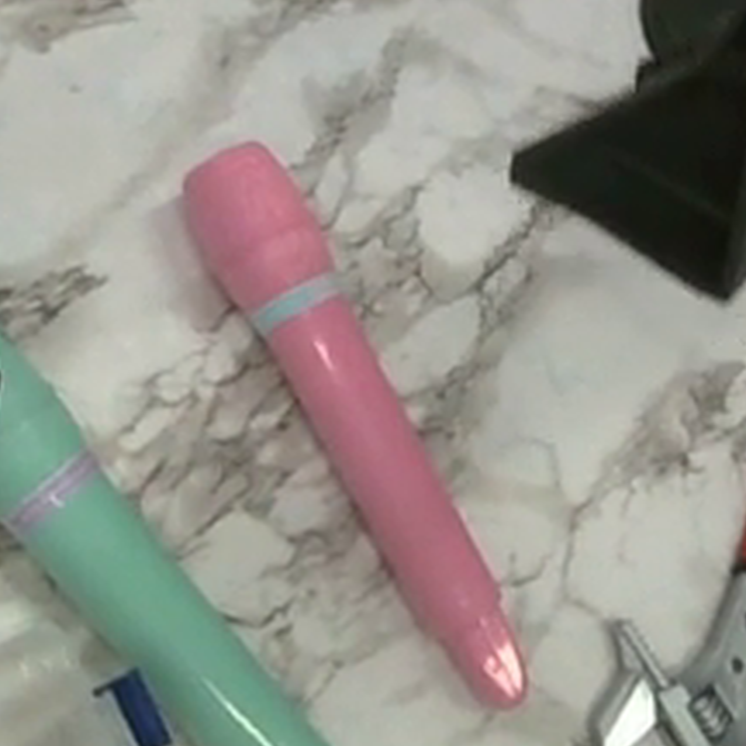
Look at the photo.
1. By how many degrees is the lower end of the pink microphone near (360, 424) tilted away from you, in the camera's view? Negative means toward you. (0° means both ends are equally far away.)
2
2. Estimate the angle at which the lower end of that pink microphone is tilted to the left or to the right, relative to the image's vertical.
29 degrees right
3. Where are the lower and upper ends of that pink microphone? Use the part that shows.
(513, 704) and (214, 156)
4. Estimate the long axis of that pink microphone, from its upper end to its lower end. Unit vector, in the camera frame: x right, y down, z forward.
(0.48, 0.87, 0.01)
